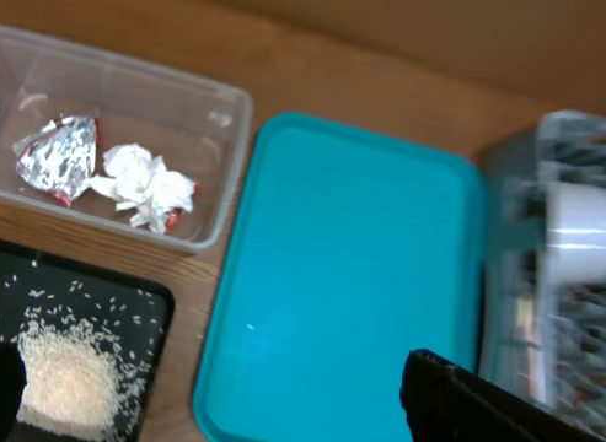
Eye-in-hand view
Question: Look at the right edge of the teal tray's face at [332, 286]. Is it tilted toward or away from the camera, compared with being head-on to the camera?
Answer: Away.

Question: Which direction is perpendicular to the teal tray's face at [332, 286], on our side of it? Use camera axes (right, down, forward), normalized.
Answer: x=0.27, y=-0.26, z=-0.93

